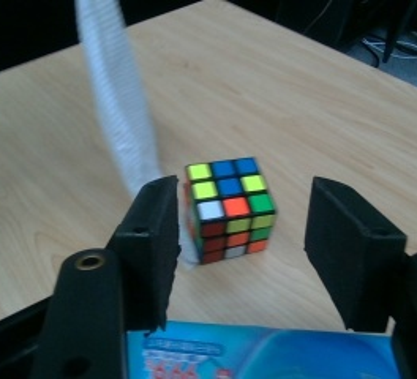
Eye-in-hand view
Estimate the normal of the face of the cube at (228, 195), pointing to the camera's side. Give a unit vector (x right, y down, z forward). x=0.03, y=-0.64, z=-0.77
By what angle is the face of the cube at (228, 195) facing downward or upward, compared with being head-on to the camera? upward by 39°
